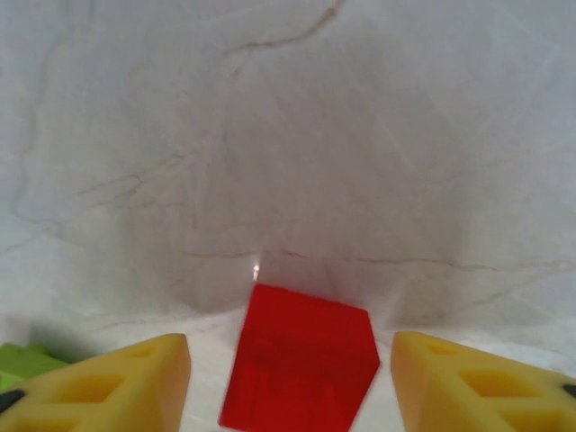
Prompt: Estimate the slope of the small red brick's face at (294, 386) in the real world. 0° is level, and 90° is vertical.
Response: 5°

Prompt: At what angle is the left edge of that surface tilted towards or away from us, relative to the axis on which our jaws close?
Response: 5° away

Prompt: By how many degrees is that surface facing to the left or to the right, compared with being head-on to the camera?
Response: 5° left

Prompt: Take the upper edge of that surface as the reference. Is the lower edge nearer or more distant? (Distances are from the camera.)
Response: More distant

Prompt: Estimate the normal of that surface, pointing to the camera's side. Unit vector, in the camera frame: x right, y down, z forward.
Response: [-0.08, 0.27, -0.96]

